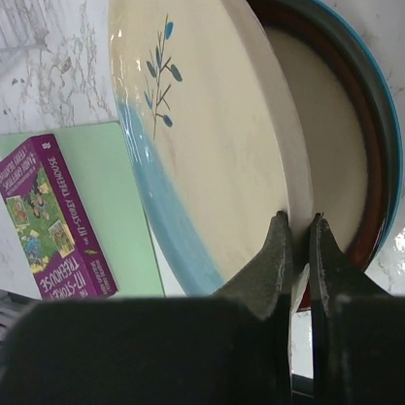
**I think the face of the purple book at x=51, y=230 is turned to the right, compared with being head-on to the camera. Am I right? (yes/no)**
No

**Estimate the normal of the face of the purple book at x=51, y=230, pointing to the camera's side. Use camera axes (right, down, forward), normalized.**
x=-0.70, y=0.29, z=-0.66

